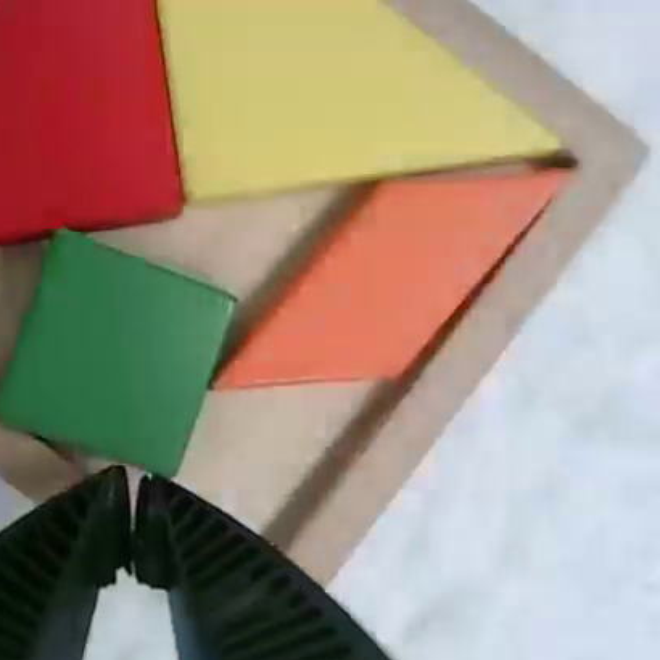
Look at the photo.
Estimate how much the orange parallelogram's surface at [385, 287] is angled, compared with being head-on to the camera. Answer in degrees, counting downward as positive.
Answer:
-4
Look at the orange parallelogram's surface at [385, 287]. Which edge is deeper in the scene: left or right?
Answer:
Right
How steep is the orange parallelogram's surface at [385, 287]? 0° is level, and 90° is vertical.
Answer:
2 degrees
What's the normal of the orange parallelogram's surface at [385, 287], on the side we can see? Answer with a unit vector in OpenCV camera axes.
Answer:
(0.26, -0.01, -0.96)
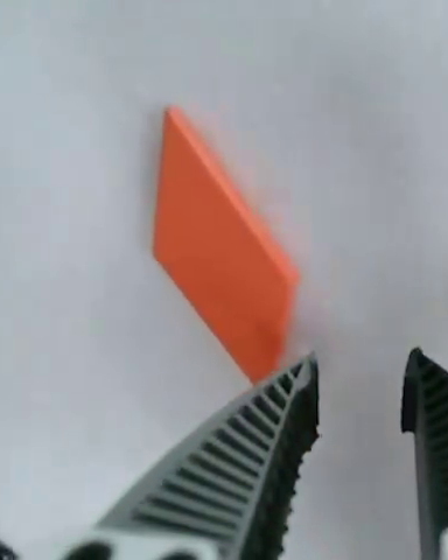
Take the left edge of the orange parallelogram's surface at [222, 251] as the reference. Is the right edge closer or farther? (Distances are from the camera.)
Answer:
Closer
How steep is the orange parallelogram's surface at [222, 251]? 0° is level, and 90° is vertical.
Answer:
7 degrees
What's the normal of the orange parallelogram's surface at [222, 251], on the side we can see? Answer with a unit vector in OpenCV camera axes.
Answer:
(-0.35, 0.37, -0.86)
